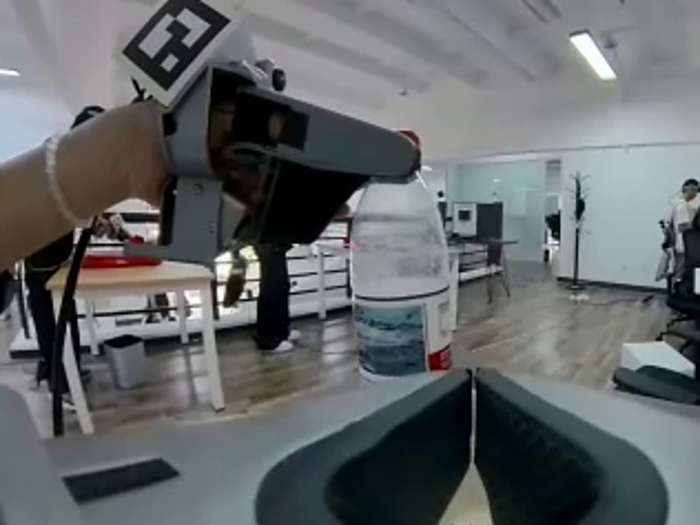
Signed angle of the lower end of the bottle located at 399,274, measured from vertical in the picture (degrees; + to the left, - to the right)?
-1

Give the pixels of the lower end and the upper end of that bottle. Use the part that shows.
403,379 and 399,173

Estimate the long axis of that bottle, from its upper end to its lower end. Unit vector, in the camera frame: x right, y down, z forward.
[0.00, 1.00, -0.02]

